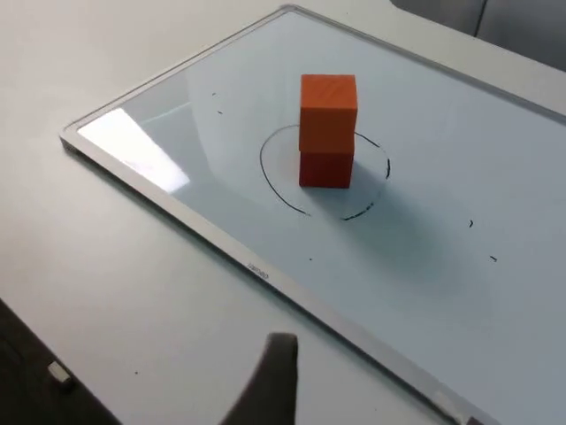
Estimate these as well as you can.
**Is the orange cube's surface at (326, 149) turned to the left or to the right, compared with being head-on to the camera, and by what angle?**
0°

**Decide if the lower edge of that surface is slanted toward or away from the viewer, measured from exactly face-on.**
away

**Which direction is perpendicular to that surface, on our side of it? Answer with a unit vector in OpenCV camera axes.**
(-0.06, 0.76, -0.65)

